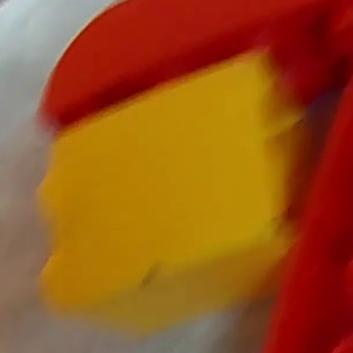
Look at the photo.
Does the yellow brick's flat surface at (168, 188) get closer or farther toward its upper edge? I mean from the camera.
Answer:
Farther.
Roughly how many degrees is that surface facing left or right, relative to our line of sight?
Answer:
28 deg left.
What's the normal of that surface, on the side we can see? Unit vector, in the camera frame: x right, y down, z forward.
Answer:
x=-0.44, y=-0.31, z=-0.84
